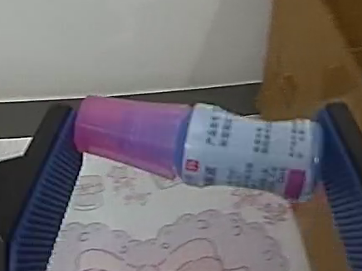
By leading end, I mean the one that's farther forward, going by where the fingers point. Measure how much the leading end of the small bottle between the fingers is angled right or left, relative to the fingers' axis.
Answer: 74° left
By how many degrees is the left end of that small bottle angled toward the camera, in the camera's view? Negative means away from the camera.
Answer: -11
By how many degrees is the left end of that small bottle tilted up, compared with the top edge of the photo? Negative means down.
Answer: 11
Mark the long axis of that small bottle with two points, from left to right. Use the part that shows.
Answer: x=75, y=120 and x=320, y=167
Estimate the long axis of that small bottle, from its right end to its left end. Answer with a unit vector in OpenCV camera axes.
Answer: [-0.96, -0.19, 0.22]
